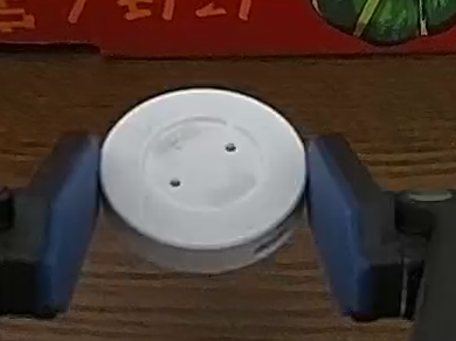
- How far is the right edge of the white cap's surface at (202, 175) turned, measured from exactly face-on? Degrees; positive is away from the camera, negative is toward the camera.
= -1
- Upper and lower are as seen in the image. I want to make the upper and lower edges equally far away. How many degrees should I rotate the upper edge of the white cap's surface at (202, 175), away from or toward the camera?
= turn it 41° toward the camera
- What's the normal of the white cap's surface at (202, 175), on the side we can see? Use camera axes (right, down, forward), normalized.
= x=0.01, y=-0.66, z=-0.75
